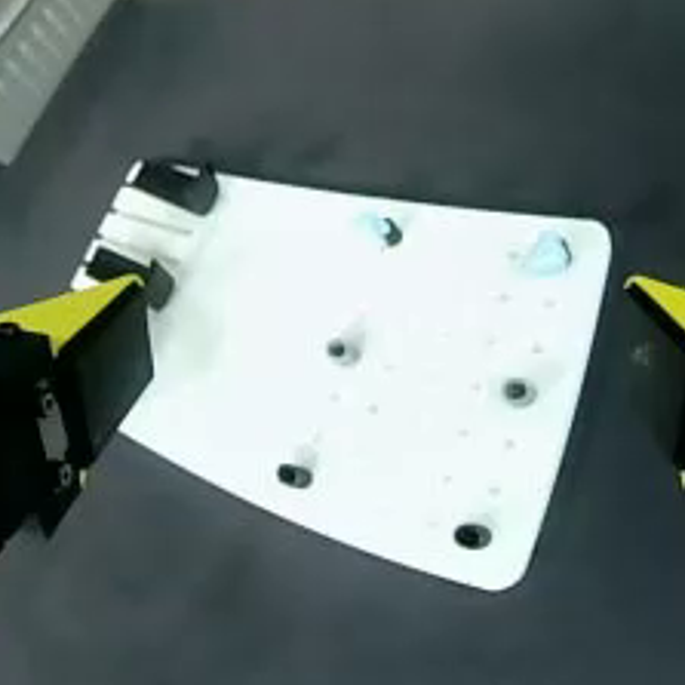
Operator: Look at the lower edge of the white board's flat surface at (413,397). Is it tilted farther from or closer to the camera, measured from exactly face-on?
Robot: closer to the camera
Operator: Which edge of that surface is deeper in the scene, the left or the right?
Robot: the left edge
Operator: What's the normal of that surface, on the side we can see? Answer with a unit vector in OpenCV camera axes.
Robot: x=-0.43, y=-0.30, z=-0.85
